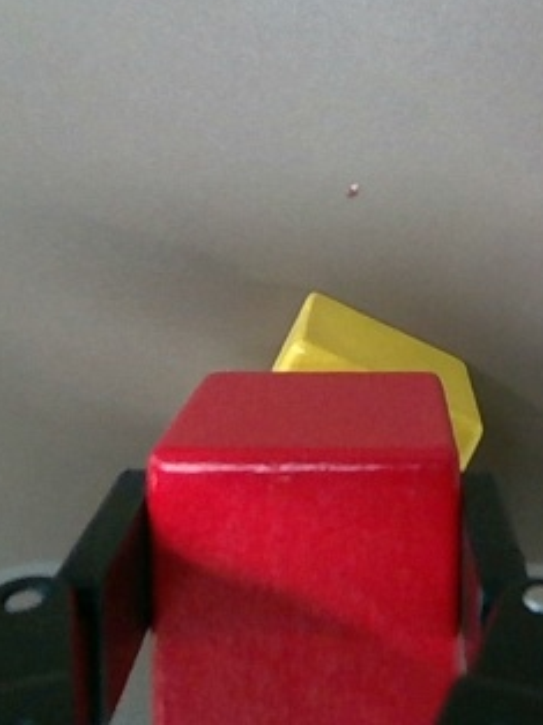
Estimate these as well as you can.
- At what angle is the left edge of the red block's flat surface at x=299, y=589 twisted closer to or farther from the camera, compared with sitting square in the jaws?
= Farther by 1°
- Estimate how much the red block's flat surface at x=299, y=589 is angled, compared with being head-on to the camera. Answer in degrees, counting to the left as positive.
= 5
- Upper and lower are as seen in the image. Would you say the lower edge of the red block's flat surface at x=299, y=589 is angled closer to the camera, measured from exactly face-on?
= Nope
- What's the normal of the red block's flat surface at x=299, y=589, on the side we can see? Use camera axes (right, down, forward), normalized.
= [-0.12, 0.23, -0.97]
